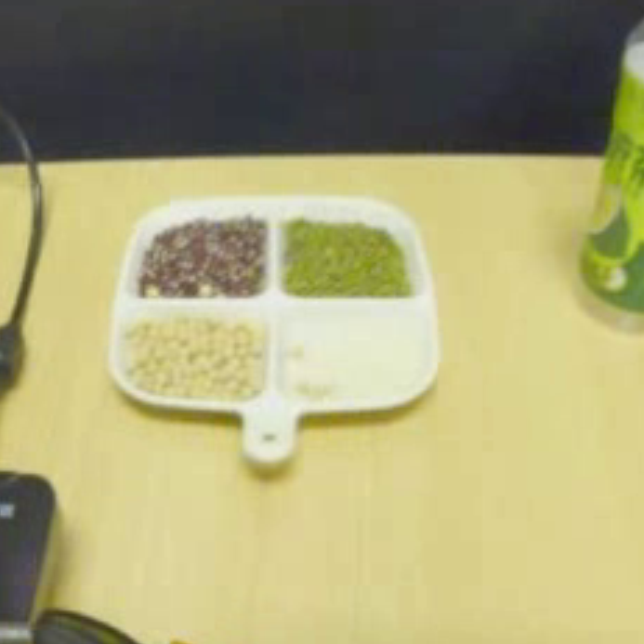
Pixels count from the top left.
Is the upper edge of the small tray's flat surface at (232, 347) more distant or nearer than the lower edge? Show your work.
Normal (right, down, forward): [0.01, -0.69, -0.72]
Result: more distant
